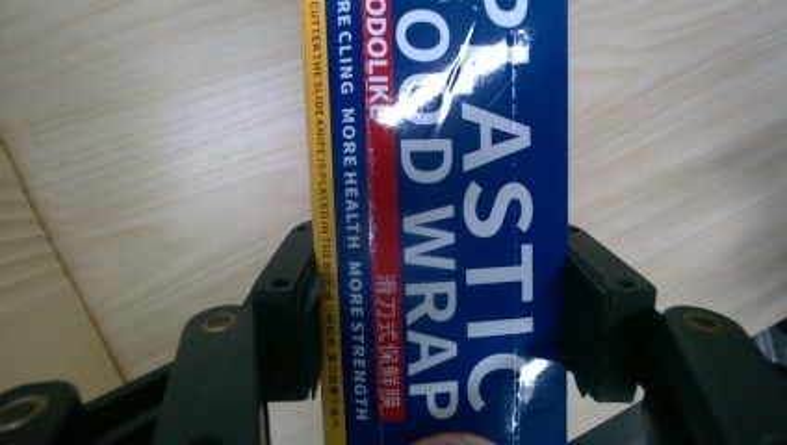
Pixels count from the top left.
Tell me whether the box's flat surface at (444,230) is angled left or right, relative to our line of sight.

right

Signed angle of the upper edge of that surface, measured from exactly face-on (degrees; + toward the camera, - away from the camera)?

6

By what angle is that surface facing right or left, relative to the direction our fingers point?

right by 4°

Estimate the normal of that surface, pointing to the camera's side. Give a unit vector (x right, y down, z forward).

[0.07, 0.08, -0.99]

